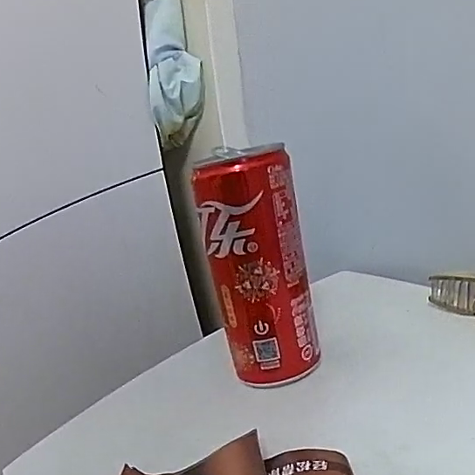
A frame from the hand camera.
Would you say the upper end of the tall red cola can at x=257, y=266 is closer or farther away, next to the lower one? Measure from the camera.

Closer

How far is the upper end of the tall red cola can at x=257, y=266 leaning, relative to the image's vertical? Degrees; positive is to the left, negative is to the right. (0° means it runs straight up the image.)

12

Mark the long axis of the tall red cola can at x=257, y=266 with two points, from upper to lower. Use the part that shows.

x=234, y=148 and x=284, y=384

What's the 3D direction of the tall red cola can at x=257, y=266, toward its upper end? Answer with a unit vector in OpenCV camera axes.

[-0.23, -0.95, -0.23]

